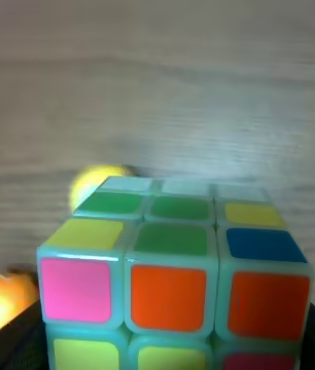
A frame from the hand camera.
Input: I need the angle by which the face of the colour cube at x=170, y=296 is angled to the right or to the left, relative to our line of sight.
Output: 6 degrees to the left
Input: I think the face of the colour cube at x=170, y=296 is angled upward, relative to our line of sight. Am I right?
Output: No
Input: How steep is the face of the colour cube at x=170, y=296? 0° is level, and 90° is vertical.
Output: 20 degrees
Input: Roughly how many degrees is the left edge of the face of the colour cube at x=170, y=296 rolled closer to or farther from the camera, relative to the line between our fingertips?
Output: 4 degrees farther from the camera
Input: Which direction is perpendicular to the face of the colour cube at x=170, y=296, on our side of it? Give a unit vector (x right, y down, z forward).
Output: (-0.12, 0.26, -0.96)
